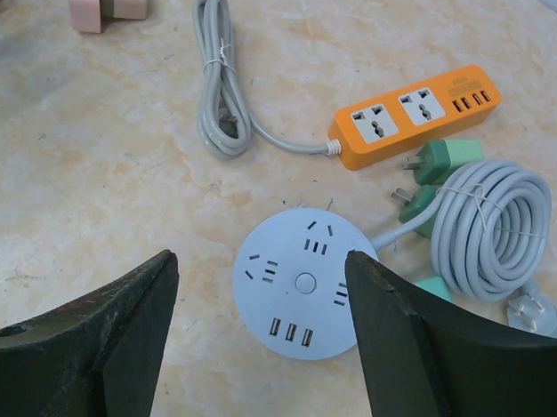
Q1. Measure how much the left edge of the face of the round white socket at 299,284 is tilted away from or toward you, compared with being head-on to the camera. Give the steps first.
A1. Normal (right, down, forward): (-0.16, -0.09, -0.98)
Result: Away by 6 degrees

